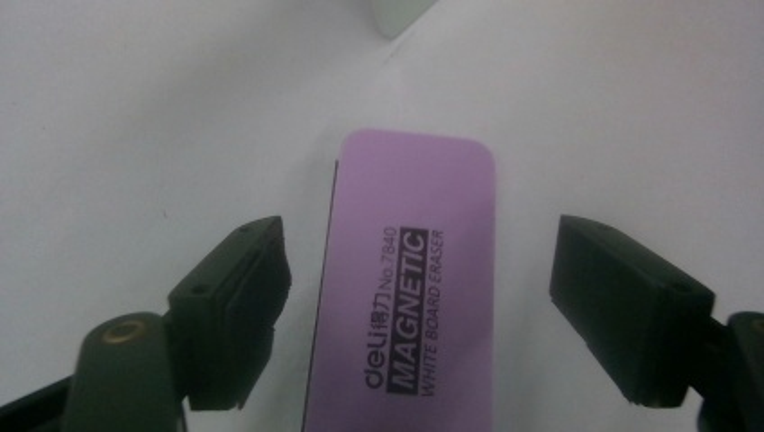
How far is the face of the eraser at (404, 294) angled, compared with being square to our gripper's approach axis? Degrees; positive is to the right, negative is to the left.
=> 4
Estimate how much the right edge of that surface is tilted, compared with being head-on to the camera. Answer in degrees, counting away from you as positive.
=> 7
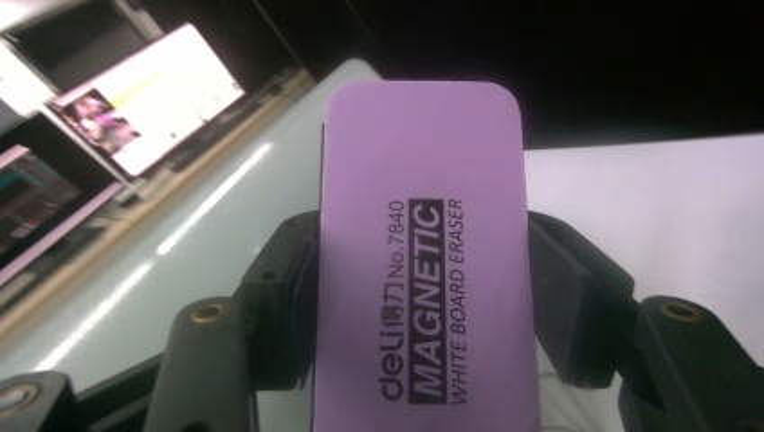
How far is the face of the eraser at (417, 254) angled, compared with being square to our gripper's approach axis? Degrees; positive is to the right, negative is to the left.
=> 4
